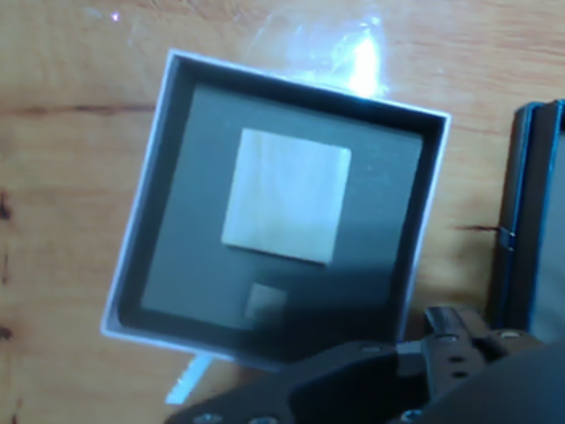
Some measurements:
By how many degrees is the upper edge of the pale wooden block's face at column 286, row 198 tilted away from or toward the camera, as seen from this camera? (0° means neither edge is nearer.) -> 4° toward the camera
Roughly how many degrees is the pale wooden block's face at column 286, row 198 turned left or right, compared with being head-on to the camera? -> 2° left
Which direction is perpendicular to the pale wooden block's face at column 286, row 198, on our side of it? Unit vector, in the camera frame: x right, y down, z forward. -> [-0.04, 0.09, -0.99]
